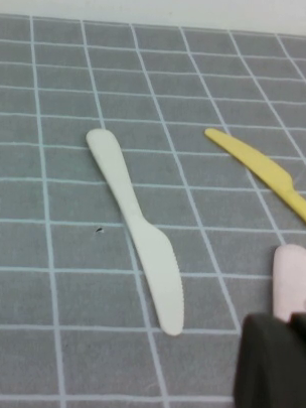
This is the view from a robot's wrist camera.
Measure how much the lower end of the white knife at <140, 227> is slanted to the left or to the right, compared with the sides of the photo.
to the right by 24 degrees
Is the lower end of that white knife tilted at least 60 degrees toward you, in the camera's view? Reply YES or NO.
NO
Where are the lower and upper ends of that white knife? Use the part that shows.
<186, 331> and <96, 128>
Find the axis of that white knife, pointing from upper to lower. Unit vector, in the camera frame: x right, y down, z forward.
x=0.33, y=0.69, z=-0.64
